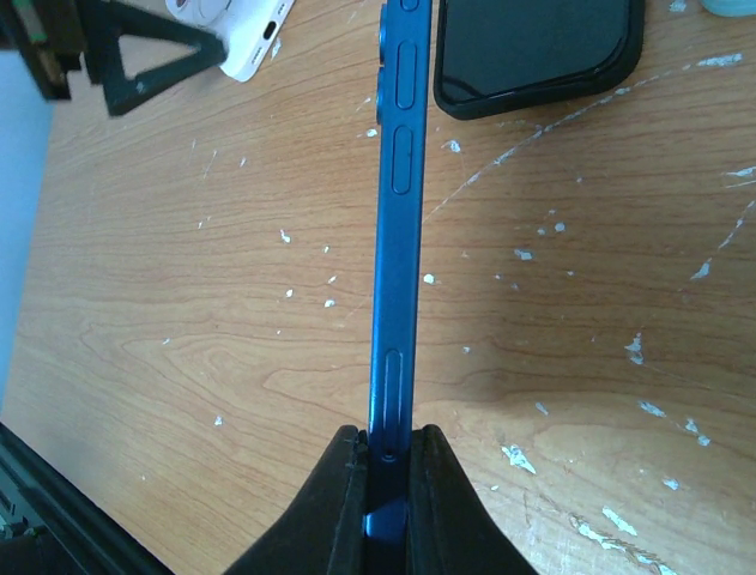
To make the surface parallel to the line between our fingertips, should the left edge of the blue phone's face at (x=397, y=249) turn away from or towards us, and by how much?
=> turn it 1 degree away from us
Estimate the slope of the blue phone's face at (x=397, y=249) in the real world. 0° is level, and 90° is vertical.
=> 39 degrees
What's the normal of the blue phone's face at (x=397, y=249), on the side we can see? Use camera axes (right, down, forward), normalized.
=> x=-0.02, y=0.03, z=-1.00
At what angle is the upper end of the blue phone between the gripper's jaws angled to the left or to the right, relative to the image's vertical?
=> 2 degrees to the right
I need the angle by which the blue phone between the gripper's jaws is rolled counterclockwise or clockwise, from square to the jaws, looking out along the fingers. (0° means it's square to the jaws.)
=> 3 degrees clockwise
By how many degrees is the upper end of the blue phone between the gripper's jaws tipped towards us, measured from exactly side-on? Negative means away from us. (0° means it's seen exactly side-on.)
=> 2
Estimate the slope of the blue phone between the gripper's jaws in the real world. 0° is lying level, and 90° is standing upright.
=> 7 degrees
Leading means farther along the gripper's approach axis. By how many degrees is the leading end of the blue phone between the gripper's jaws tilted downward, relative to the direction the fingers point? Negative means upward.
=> -64
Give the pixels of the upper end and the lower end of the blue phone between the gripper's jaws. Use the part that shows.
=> (x=407, y=0) and (x=385, y=574)
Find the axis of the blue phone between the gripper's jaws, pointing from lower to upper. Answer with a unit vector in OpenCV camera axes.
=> x=0.04, y=-1.00, z=-0.03
